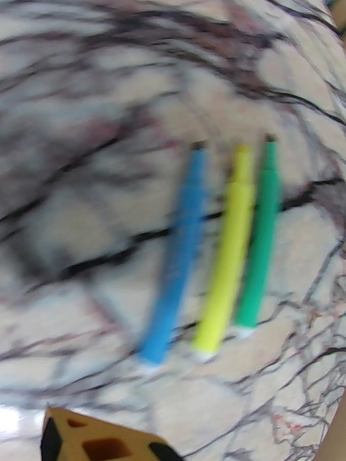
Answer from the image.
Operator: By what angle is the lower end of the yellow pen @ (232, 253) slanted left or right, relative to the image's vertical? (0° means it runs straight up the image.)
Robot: 11 degrees left.
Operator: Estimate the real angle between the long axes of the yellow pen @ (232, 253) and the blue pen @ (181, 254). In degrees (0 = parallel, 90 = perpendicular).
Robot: 3 degrees.
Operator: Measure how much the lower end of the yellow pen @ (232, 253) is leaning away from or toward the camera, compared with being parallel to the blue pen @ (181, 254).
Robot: 3 degrees toward the camera.
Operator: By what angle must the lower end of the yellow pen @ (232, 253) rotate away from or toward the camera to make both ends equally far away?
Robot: Turn it 8 degrees away from the camera.
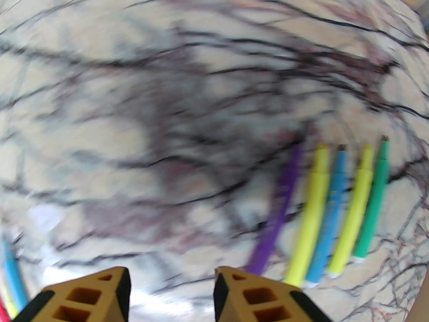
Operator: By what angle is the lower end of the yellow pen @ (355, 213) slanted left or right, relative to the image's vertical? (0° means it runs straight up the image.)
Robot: 15 degrees left.
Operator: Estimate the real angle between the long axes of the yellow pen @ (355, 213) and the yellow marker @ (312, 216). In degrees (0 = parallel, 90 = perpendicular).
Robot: 7 degrees.
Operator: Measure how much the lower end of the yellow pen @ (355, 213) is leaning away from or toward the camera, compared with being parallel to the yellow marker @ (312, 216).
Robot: 5 degrees toward the camera.
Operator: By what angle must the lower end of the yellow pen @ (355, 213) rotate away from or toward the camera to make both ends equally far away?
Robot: Turn it 5 degrees away from the camera.
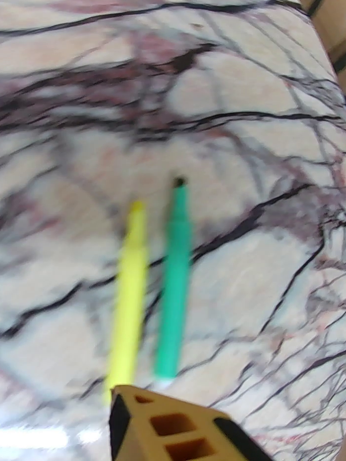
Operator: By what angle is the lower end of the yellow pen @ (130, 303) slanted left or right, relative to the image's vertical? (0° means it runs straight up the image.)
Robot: 6 degrees left.
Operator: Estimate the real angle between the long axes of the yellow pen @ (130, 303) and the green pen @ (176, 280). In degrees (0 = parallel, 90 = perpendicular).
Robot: 1 degree.
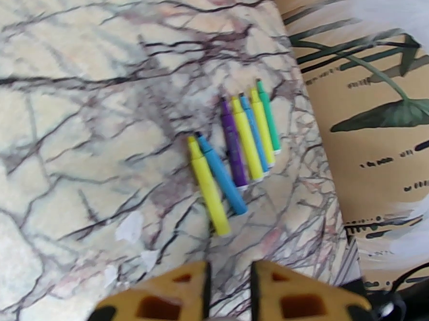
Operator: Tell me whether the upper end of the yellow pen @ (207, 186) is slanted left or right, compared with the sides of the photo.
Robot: Left.
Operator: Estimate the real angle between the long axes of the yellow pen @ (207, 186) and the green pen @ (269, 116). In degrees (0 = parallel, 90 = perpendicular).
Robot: 9 degrees.
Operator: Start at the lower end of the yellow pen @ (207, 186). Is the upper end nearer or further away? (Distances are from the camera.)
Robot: Nearer.
